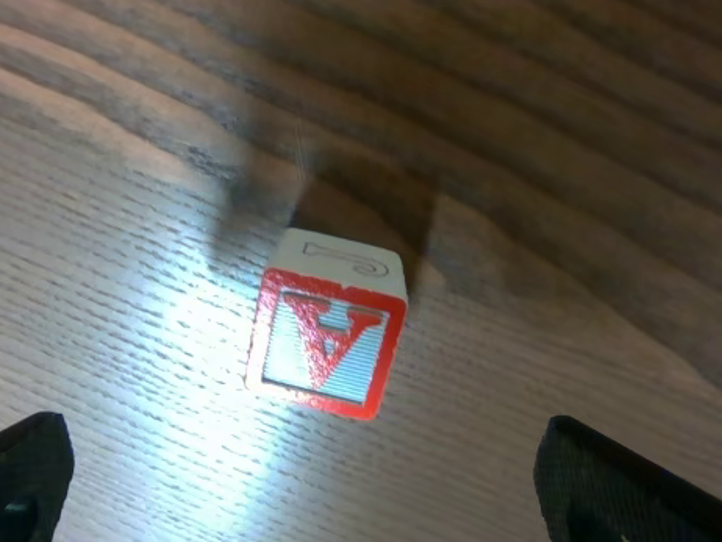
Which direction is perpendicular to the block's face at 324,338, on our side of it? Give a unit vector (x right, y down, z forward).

x=-0.01, y=0.34, z=-0.94

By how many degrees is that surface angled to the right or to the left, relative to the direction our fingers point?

to the left by 7 degrees

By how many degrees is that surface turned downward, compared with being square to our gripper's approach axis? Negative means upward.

-7

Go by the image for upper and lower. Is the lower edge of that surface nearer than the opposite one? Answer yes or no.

no

